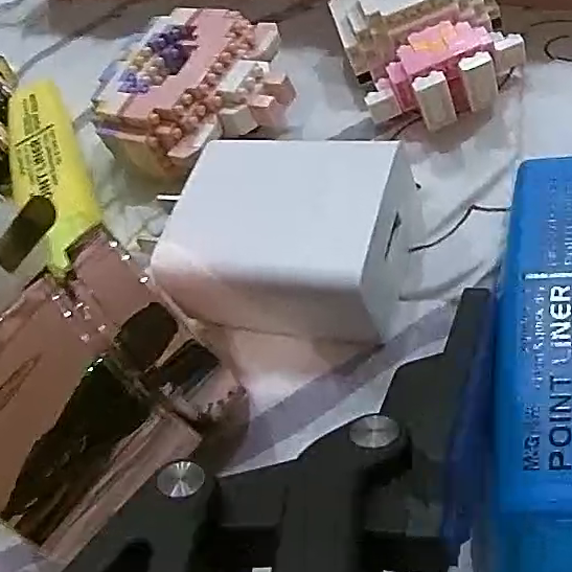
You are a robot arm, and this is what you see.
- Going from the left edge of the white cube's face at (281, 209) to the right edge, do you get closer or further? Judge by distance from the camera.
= closer
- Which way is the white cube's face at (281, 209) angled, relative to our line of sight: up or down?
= up
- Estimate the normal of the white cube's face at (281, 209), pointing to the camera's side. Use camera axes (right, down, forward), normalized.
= x=-0.36, y=-0.51, z=-0.78
